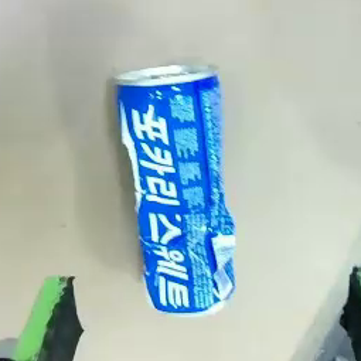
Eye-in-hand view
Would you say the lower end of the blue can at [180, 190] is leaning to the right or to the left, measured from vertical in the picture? To the right
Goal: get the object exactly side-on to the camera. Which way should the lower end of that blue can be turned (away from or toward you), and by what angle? Turn it 26 degrees toward me
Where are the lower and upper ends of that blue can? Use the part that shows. [198, 314] and [163, 66]
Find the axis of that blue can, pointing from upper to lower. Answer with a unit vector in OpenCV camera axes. [0.13, 0.91, 0.39]
